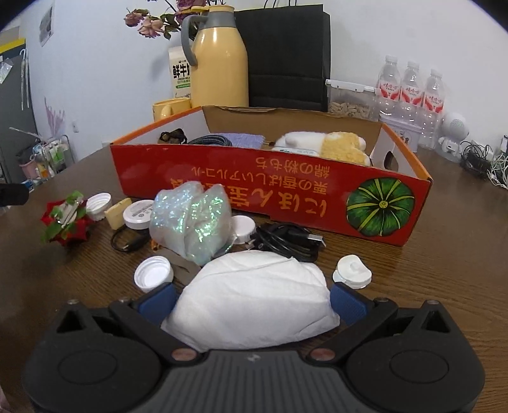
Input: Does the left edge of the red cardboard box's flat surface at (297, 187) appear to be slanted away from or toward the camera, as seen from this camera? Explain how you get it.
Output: Normal (right, down, forward): [-0.31, 0.55, -0.78]
Result: Away
